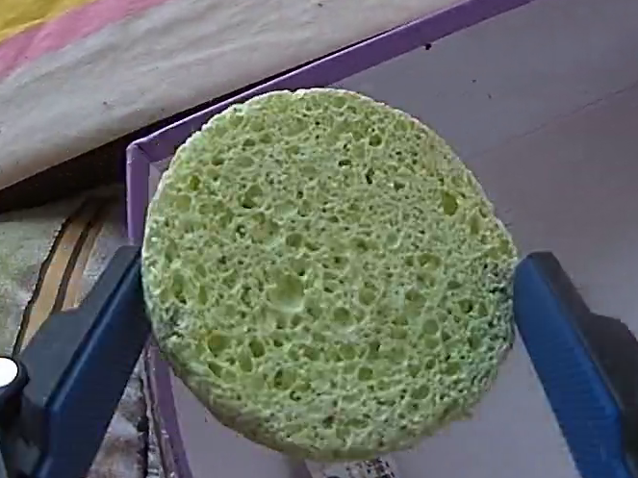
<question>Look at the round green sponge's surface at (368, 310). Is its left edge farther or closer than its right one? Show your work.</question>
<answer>Normal (right, down, forward): (0.19, -0.28, -0.94)
Result: Closer</answer>
